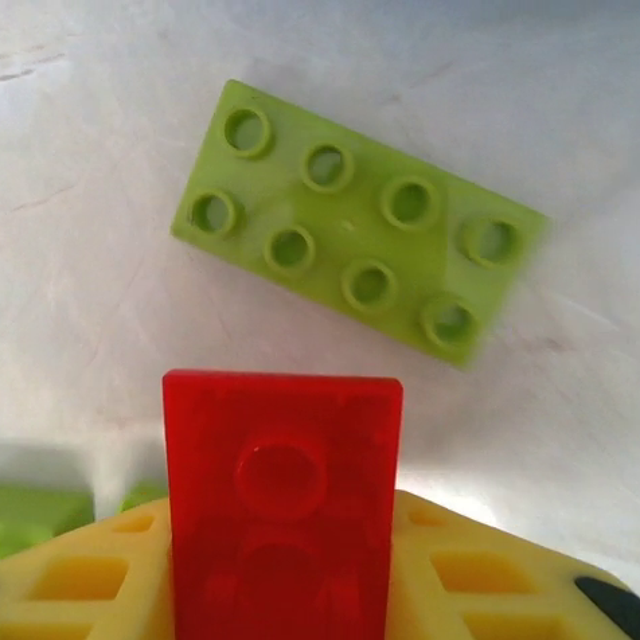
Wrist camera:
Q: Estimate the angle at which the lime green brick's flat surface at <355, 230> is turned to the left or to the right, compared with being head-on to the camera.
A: 0 deg.
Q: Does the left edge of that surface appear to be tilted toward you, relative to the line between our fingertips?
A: Nope.
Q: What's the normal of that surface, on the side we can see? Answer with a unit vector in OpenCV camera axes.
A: (-0.06, 0.18, -0.98)
